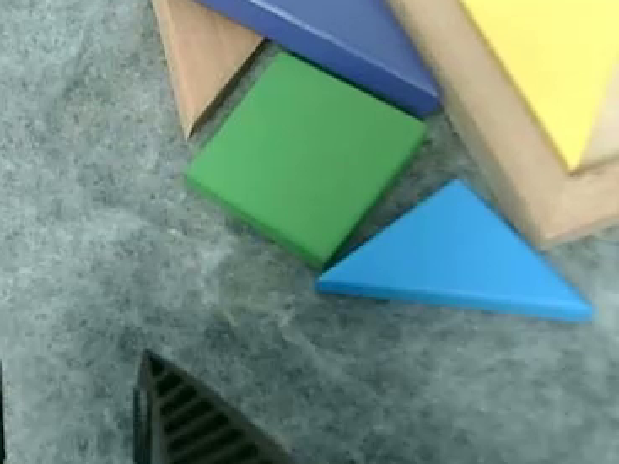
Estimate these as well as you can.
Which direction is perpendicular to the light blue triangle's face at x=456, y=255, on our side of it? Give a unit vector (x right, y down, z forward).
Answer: [0.13, -0.28, -0.95]
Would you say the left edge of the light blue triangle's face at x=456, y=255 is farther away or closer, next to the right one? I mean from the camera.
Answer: Closer.
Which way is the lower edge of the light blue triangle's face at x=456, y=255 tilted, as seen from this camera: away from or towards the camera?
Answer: Towards.
